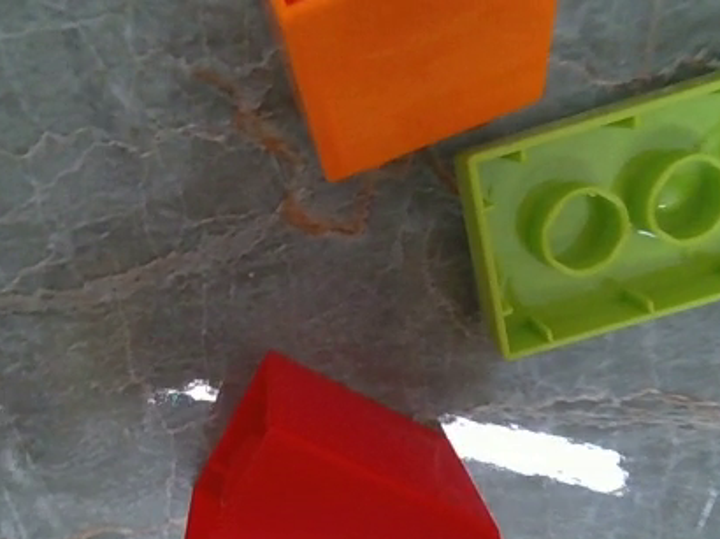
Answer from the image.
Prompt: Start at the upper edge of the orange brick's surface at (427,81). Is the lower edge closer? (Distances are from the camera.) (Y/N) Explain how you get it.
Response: Normal (right, down, forward): (0.33, 0.80, -0.51)
Result: N

